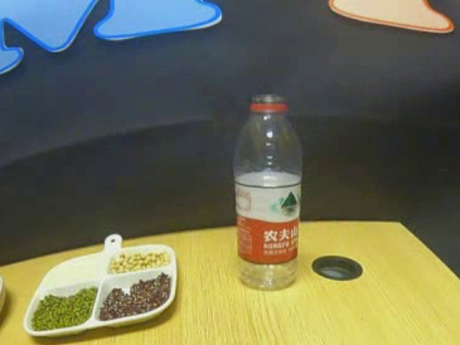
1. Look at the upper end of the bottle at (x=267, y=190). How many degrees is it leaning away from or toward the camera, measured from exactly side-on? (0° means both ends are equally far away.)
5 degrees toward
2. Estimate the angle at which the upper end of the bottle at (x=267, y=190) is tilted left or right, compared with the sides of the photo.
1 degree right
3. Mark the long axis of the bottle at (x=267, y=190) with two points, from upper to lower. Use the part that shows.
(x=268, y=94) and (x=265, y=288)
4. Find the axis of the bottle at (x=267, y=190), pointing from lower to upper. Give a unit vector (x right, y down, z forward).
x=-0.02, y=-1.00, z=-0.03
